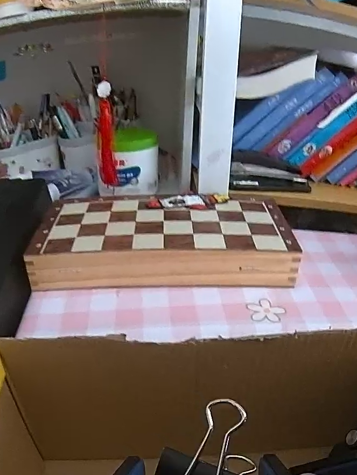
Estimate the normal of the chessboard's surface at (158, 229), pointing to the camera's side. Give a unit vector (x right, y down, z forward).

(0.02, -0.87, -0.49)

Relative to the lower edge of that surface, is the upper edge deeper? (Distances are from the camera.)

yes

